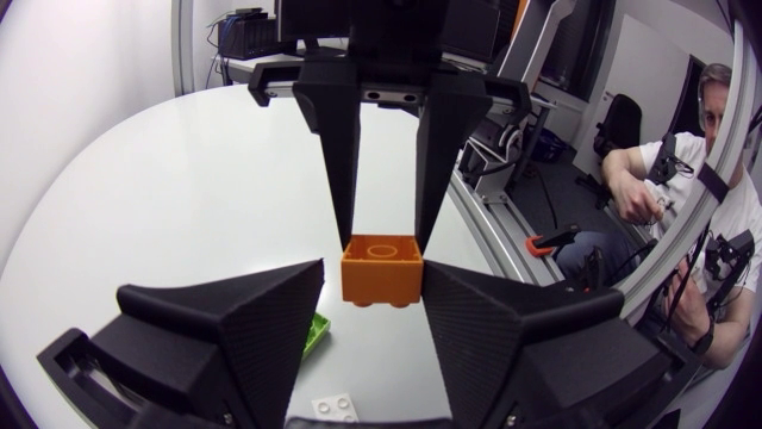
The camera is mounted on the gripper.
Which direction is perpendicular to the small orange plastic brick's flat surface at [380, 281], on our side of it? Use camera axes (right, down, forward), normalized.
[0.01, 0.25, -0.97]

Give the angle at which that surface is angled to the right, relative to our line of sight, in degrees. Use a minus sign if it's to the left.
1

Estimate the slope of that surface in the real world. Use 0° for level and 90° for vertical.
62 deg

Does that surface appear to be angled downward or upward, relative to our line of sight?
down

